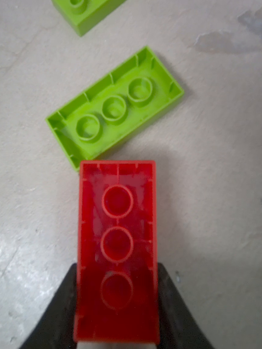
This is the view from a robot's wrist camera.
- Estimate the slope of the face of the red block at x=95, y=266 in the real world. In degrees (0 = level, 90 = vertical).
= 3°.
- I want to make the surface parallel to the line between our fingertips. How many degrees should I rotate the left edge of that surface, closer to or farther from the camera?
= Turn it 5° closer to the camera.
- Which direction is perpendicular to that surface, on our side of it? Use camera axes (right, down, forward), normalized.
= x=0.00, y=-0.16, z=-0.99
